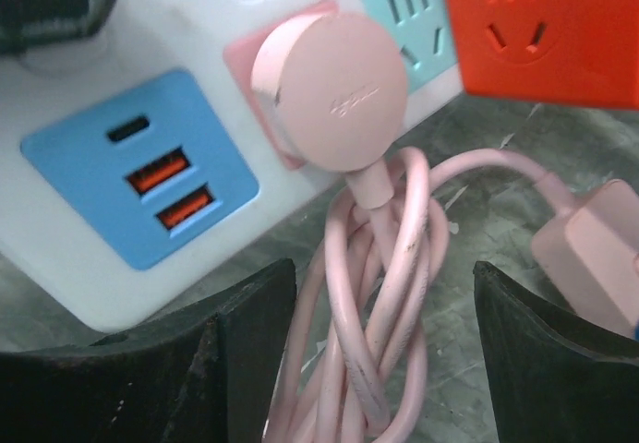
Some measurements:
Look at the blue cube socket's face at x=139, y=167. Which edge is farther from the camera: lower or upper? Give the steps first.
Normal (right, down, forward): x=0.49, y=0.28, z=-0.83
Result: Lower
